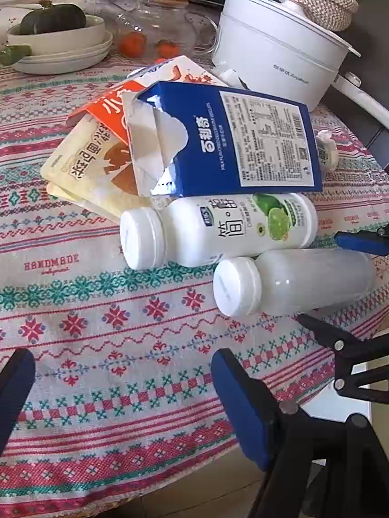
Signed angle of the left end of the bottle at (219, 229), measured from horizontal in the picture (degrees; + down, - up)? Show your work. Ends: left (121, 245); right (317, 217)
Result: 8
